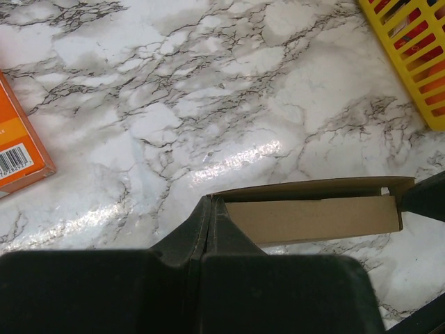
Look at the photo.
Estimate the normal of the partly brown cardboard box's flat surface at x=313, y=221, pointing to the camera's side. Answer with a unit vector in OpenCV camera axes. (0.23, -0.09, -0.97)
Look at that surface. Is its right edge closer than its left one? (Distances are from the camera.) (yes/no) no
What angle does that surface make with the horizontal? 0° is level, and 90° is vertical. 7°
